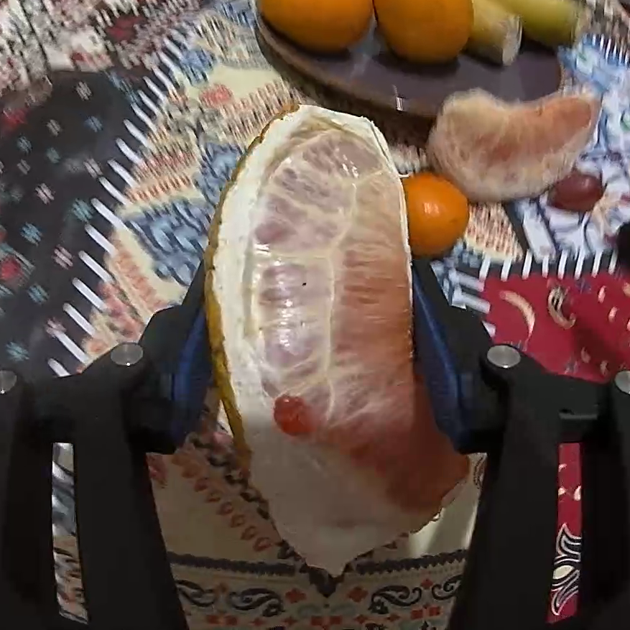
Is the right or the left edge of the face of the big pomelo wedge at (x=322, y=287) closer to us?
The left edge.

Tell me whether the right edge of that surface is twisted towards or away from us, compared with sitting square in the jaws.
Away from us.

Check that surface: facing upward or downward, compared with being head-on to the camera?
Upward.

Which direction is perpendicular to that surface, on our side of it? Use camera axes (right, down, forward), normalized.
(0.33, -0.16, -0.93)

